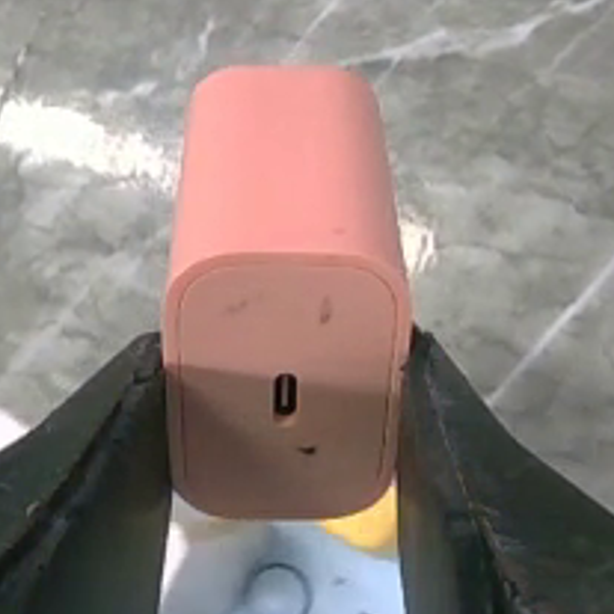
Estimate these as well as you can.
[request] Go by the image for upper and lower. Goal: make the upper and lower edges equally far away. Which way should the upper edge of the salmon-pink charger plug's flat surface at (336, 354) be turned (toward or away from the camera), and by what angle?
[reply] Turn it away from the camera by 40 deg
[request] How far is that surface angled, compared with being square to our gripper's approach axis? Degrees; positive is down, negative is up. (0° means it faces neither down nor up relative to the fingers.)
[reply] -17
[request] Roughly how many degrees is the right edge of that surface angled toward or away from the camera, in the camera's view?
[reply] Away from the camera by 3 deg
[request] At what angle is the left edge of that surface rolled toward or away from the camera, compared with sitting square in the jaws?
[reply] Toward the camera by 2 deg
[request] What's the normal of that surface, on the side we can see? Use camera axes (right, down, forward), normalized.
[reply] x=0.01, y=0.61, z=-0.80
